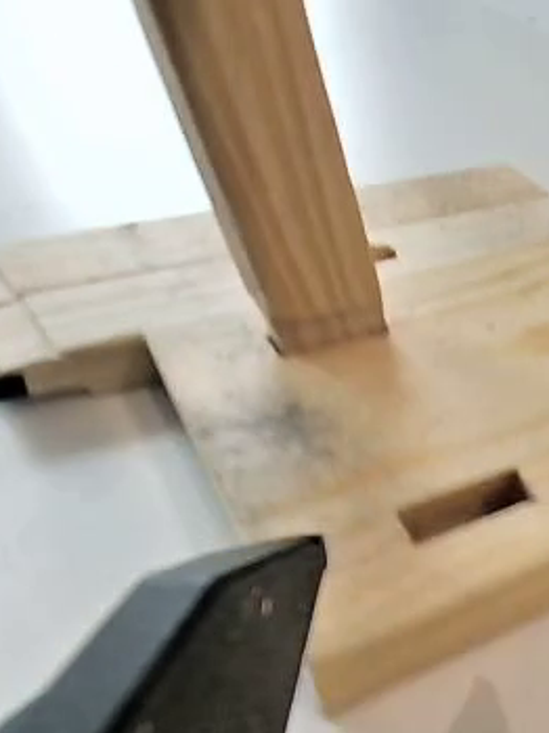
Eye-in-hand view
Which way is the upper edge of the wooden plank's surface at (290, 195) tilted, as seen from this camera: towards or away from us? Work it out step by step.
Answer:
Normal (right, down, forward): (0.26, 0.44, -0.86)
Result: towards
